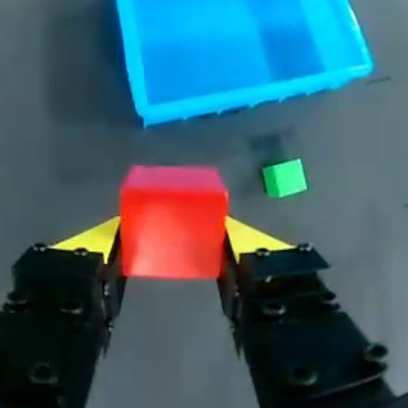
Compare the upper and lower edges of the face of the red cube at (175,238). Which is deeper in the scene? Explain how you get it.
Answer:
Normal (right, down, forward): (0.10, 0.36, -0.93)
Result: The lower edge
